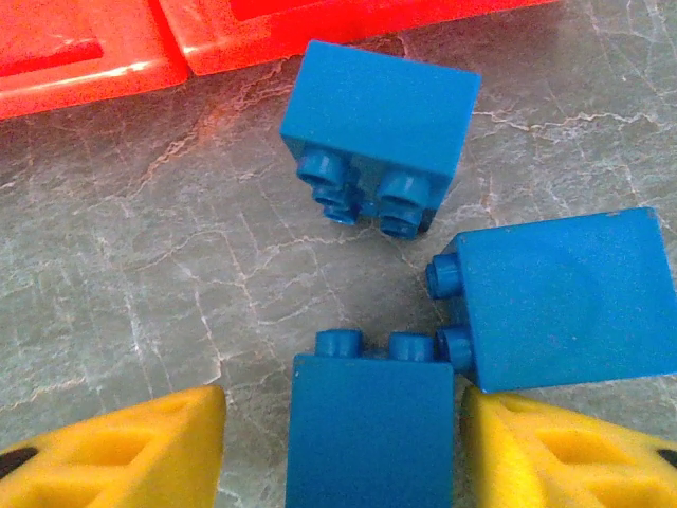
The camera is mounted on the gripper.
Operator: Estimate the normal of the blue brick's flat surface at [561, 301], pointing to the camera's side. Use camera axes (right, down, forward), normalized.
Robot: (-0.14, -0.16, -0.98)
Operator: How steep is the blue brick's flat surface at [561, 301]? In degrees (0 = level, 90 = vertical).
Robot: 2°
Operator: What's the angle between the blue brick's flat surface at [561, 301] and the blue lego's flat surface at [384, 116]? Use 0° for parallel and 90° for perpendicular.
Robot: 1°
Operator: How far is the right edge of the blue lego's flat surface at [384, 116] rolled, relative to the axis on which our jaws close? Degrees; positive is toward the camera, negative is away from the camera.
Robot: 7
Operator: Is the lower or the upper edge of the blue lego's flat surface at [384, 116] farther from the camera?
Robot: Upper
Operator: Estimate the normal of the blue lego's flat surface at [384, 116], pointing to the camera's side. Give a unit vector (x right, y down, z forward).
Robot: (-0.13, -0.16, -0.98)
